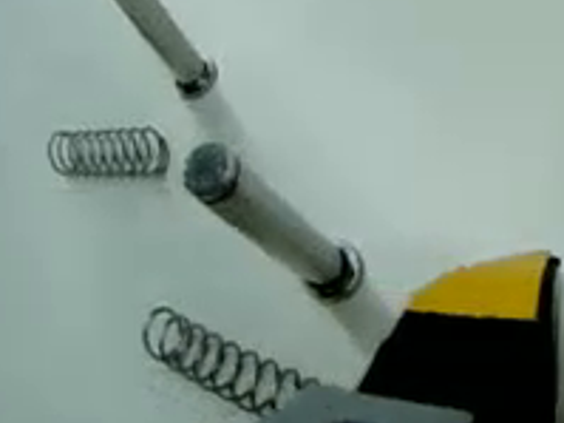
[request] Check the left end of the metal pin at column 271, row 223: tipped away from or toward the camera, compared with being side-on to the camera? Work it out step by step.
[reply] Ends: left column 191, row 151; right column 357, row 289
Axis, right to left (right, down, forward): x=-0.47, y=-0.40, z=-0.79
Result: Toward the camera
